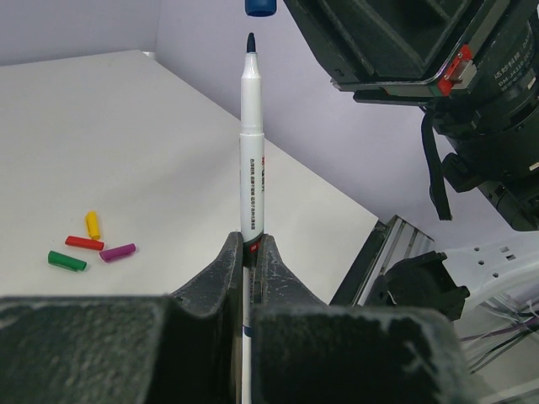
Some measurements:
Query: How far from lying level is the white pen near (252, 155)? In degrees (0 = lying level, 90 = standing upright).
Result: 60 degrees
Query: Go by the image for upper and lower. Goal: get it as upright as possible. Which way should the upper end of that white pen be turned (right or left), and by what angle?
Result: Turn it right by 23 degrees
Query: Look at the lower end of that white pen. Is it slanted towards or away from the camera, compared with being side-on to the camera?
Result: Away
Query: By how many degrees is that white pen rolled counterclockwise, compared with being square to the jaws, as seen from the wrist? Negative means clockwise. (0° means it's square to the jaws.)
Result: -1
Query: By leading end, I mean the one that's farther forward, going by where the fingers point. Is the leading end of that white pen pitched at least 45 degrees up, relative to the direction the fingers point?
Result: Yes
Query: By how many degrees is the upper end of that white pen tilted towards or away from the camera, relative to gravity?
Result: Away by 21 degrees
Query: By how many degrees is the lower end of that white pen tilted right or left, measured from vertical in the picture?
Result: 0 degrees
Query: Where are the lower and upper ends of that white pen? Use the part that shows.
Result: (252, 267) and (251, 33)
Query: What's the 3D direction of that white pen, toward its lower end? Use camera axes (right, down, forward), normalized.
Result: (-0.01, 0.94, 0.34)
